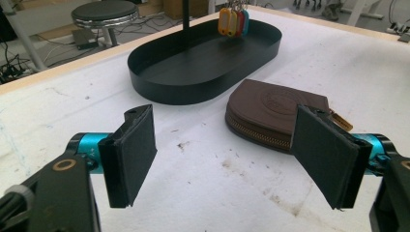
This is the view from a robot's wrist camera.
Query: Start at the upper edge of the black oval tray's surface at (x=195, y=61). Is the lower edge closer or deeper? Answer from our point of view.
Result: closer
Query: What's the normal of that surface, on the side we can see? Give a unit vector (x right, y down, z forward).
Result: x=0.02, y=-0.74, z=-0.68
